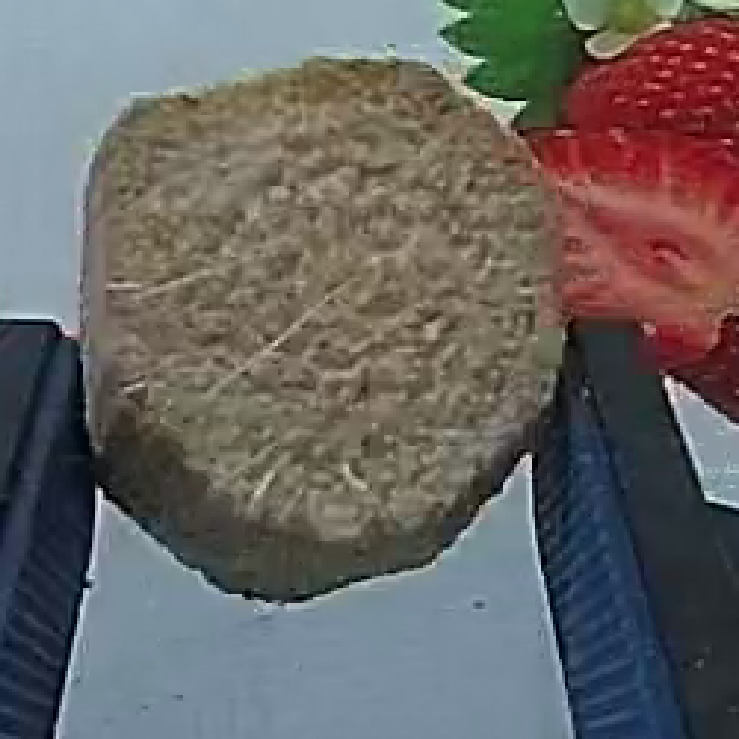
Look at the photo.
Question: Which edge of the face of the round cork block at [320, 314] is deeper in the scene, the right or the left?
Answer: The right edge

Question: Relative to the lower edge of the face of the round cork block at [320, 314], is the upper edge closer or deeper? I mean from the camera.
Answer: Deeper

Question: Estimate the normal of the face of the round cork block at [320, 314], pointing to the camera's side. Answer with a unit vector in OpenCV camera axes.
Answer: x=0.22, y=-0.33, z=-0.92

